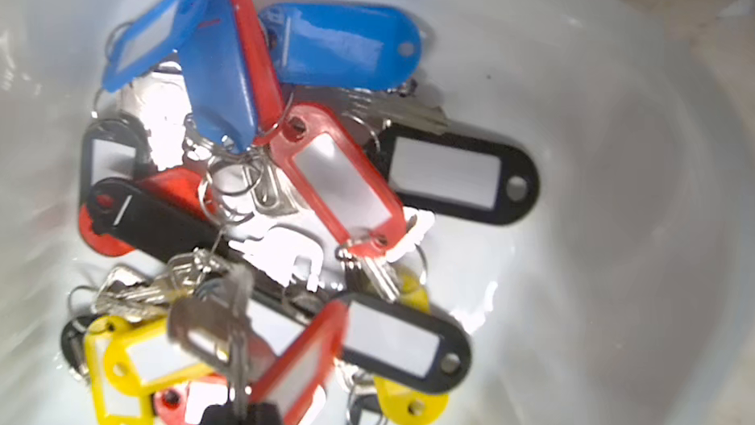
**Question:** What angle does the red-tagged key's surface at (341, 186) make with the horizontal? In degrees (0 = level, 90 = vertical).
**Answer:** 3 degrees

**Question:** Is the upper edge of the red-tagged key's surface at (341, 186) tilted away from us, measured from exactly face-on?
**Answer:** No

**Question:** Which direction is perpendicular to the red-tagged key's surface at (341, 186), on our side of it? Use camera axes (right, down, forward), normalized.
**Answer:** [0.07, 0.40, -0.92]

